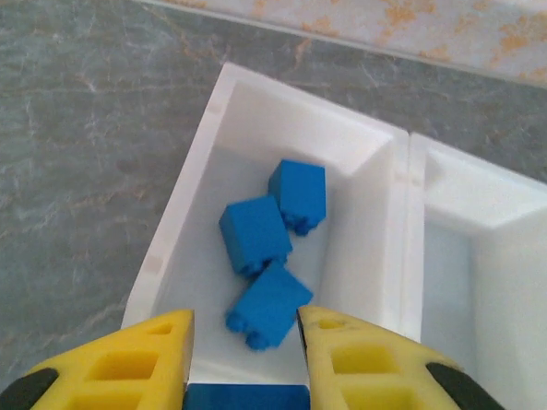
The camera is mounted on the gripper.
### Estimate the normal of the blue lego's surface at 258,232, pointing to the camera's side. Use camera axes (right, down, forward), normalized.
(0.29, -0.37, -0.88)

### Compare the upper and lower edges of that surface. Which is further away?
the upper edge

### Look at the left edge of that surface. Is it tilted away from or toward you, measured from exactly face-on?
toward me

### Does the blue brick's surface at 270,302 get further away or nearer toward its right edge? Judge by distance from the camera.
further away

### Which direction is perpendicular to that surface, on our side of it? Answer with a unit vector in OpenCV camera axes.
(0.29, -0.35, -0.89)

